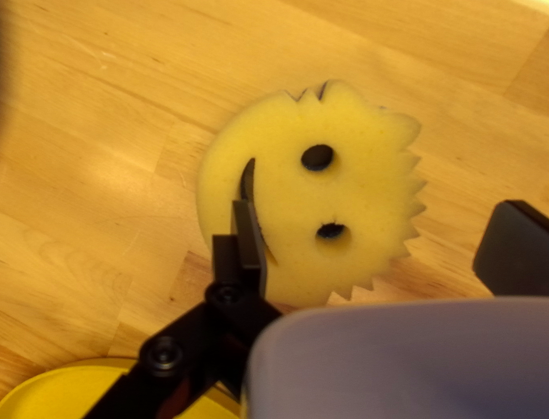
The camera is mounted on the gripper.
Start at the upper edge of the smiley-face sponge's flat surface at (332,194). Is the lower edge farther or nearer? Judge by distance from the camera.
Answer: farther
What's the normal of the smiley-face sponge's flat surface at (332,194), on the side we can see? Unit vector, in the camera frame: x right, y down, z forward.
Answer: x=-0.01, y=0.30, z=-0.95
